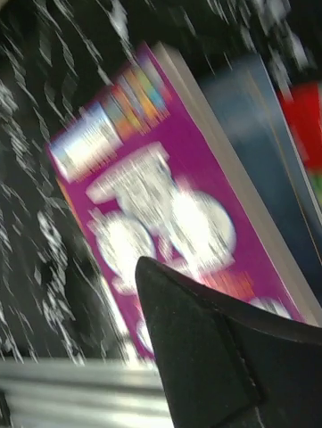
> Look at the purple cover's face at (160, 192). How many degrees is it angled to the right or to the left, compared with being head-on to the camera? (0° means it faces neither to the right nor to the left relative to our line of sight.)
To the left by 28°.
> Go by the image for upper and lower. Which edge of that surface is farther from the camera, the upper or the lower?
The lower edge.
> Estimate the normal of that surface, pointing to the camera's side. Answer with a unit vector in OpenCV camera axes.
[-0.47, 0.19, -0.86]
